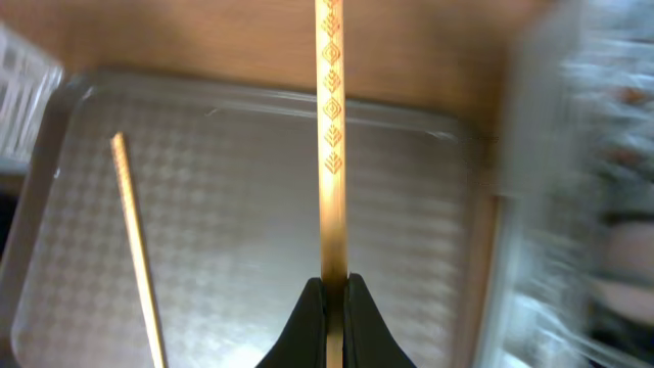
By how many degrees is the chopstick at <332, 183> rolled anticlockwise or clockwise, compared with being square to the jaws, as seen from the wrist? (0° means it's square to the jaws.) anticlockwise by 2°
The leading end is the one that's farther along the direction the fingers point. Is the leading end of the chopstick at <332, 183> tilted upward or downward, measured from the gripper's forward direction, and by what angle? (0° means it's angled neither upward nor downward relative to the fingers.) up by 66°
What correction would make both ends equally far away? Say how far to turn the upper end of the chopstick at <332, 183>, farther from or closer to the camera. turn it farther from the camera by 1°
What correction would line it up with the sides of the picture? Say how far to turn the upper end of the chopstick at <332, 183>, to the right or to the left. turn it right by 1°
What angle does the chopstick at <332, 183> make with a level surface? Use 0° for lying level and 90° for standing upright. 9°
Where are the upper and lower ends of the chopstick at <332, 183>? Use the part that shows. <328, 0> and <336, 367>
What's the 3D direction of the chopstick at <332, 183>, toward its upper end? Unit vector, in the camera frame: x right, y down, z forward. [-0.02, -1.00, -0.01]
